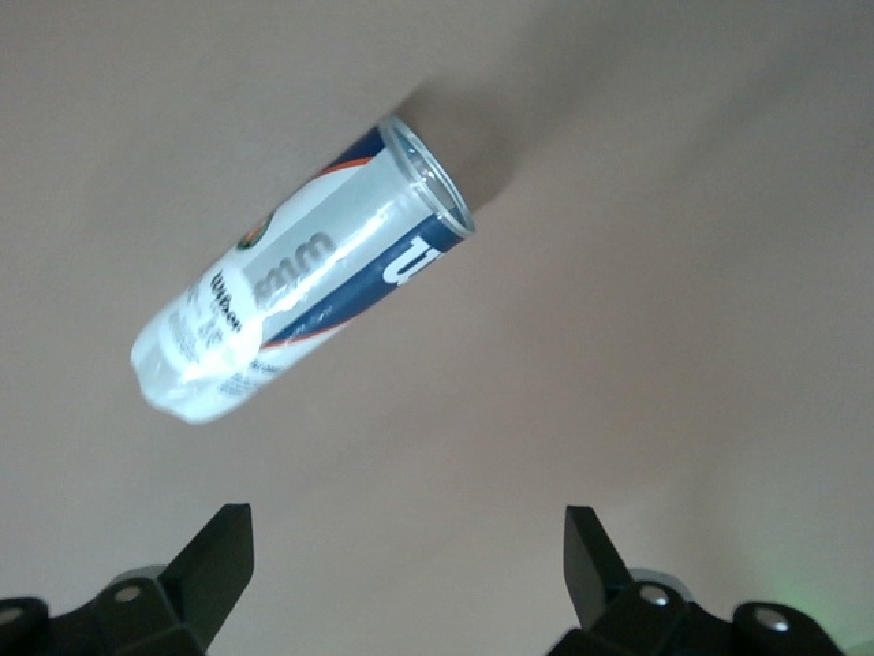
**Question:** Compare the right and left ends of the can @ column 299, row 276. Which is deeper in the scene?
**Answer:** The left end.

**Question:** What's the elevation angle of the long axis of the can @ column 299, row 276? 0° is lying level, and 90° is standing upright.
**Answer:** 0 degrees.

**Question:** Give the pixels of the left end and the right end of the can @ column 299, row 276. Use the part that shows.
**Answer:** column 150, row 403 and column 437, row 160

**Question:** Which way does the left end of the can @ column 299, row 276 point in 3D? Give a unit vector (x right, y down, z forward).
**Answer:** (-0.77, 0.56, 0.30)

